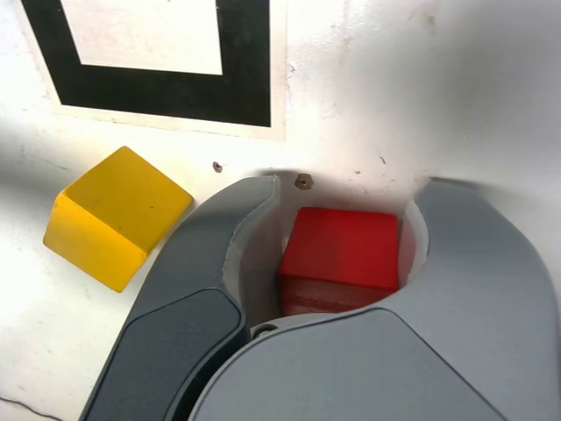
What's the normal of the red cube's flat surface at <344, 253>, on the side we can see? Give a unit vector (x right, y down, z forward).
[-0.07, -0.79, -0.60]
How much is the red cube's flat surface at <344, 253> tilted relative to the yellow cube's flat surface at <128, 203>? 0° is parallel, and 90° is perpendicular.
42°
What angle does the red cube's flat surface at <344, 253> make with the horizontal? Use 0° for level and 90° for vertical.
89°
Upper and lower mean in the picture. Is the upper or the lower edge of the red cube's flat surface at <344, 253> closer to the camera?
lower
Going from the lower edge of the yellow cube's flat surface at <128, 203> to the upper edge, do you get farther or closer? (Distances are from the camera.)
farther
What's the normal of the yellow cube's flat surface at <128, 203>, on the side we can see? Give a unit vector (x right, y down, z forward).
[0.59, -0.53, -0.61]
